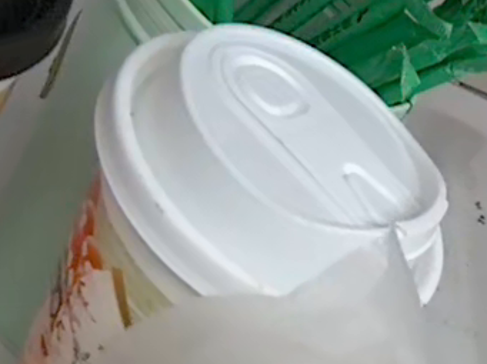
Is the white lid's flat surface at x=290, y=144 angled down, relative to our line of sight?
No

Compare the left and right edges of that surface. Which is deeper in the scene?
The right edge

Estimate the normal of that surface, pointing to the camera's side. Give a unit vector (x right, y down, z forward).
[0.45, -0.68, -0.58]

